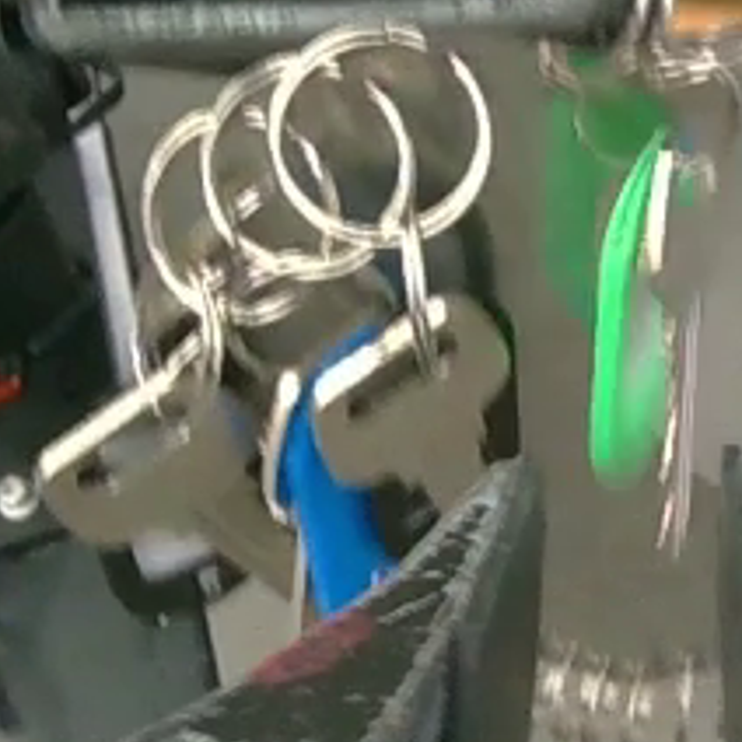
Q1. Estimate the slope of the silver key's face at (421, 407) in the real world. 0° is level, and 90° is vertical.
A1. 79°.

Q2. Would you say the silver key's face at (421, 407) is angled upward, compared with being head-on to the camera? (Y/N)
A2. N

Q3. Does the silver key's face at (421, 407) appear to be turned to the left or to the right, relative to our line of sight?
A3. Right.

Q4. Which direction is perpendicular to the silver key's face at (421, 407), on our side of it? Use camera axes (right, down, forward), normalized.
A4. (0.31, 0.59, -0.75)

